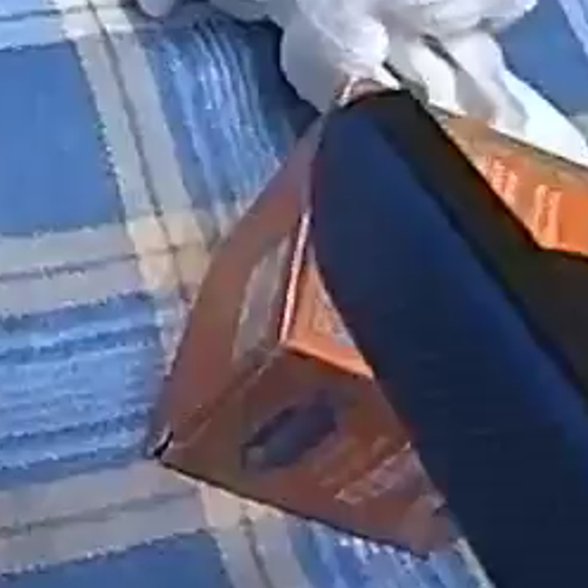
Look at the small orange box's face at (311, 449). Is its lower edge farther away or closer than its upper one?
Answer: farther away
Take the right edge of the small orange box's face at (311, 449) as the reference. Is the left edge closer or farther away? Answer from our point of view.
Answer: farther away
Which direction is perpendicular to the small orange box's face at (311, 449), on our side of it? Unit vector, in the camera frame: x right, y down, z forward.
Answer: [-0.22, 0.82, -0.53]
